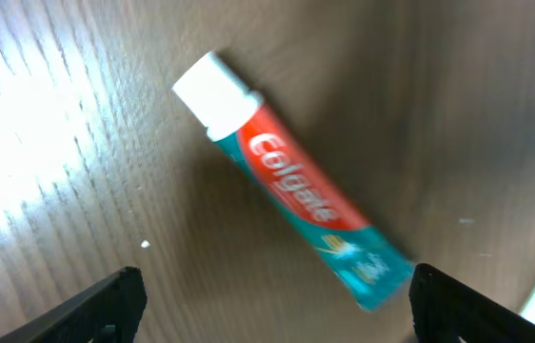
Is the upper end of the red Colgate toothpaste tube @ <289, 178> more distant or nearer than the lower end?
nearer
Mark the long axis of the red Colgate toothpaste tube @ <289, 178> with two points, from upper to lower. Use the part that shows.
<190, 68> and <392, 293>
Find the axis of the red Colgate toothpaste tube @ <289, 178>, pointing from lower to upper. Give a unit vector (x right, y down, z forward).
(-0.63, -0.67, -0.40)
